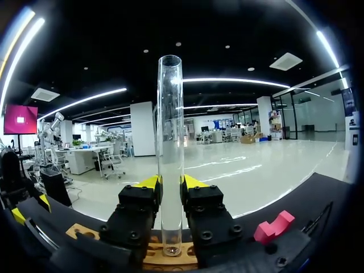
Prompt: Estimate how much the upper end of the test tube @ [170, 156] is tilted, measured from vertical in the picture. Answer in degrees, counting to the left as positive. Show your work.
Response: Ends: upper [170, 55]; lower [173, 255]
Result: 1

